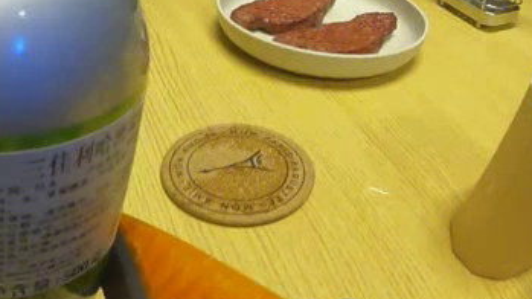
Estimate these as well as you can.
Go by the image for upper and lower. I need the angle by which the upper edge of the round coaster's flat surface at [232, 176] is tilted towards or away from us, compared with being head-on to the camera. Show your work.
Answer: Normal (right, down, forward): x=0.20, y=-0.71, z=-0.67
Result: 43° away from us
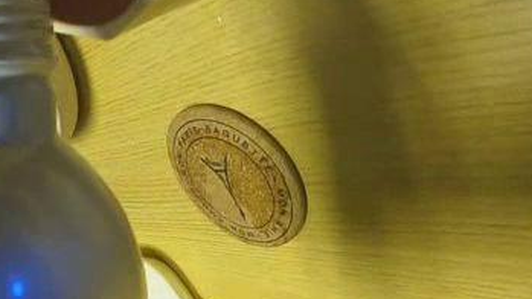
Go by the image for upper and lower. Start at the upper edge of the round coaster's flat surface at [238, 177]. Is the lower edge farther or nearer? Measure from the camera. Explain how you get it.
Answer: Normal (right, down, forward): x=-0.56, y=0.45, z=-0.69
Result: Farther
